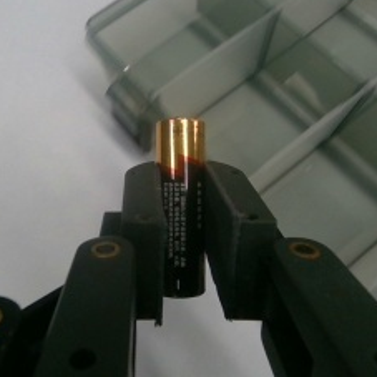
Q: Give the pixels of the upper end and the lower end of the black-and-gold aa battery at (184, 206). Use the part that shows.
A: (183, 118) and (185, 296)
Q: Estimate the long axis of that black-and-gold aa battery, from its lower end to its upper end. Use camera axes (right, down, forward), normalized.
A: x=-0.01, y=-0.99, z=0.12
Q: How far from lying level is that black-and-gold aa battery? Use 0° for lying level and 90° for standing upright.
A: 10 degrees
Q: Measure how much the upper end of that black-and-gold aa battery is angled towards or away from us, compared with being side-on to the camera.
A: 4 degrees away
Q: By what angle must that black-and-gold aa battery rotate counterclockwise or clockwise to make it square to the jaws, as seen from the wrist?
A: 0 degrees
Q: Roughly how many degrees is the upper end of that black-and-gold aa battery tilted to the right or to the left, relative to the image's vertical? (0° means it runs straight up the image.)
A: 1 degree left
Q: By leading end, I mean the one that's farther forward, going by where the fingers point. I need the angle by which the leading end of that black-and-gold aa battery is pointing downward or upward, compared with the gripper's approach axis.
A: 63 degrees up
